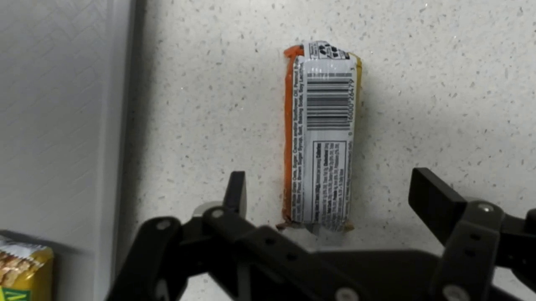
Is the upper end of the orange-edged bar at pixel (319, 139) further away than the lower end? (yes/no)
No.
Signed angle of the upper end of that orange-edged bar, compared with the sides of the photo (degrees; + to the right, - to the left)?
3
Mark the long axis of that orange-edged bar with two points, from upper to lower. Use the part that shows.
(324, 41) and (314, 235)
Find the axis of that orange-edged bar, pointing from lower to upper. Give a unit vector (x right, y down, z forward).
[0.02, -0.98, -0.20]
